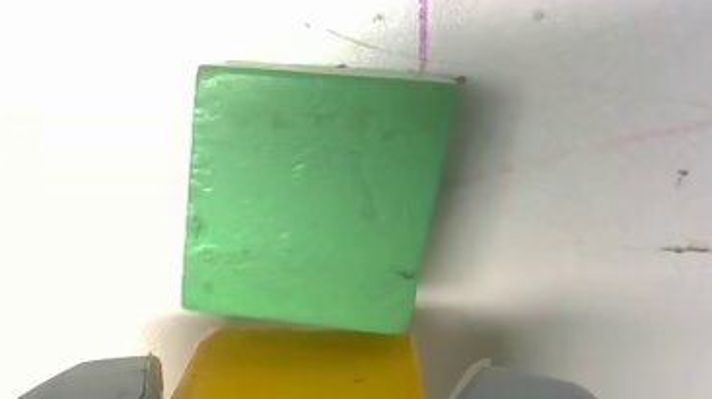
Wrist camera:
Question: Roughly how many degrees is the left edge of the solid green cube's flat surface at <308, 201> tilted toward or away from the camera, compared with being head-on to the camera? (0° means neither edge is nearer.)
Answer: 3 degrees away from the camera

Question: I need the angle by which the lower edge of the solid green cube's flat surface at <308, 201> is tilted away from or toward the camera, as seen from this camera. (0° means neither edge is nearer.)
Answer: 6 degrees away from the camera

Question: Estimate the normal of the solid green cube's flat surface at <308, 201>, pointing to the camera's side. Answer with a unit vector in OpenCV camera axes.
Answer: x=0.01, y=0.11, z=-0.99

